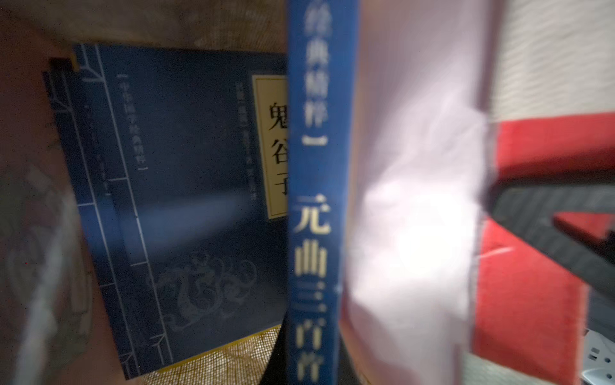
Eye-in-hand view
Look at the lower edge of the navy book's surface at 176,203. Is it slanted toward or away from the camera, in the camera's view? away
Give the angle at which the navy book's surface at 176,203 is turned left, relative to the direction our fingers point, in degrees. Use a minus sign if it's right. -18
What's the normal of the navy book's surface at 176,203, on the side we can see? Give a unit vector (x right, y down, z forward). [0.31, 0.20, -0.93]
